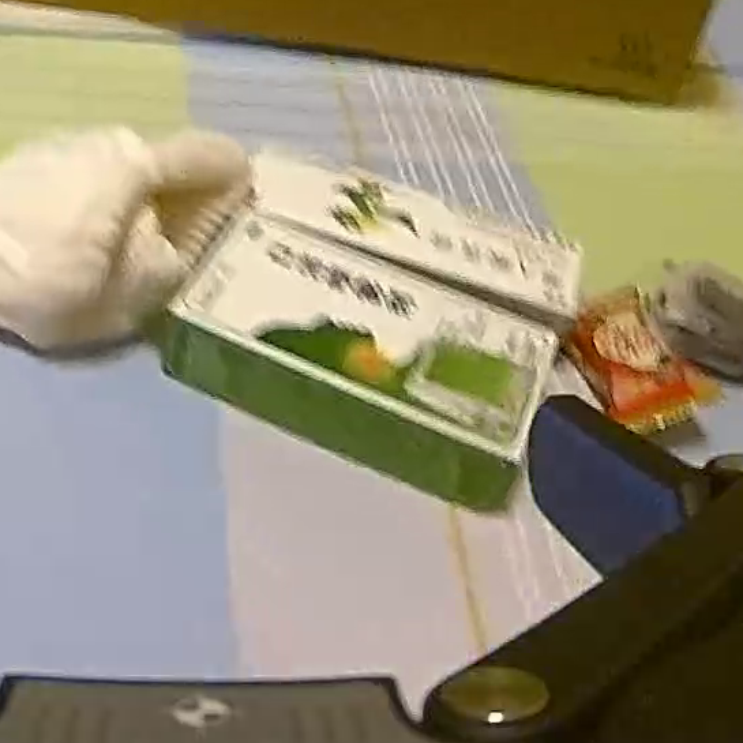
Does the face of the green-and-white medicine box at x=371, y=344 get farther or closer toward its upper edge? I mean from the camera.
Farther
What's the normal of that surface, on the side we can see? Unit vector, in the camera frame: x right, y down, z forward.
[0.22, -0.60, -0.76]
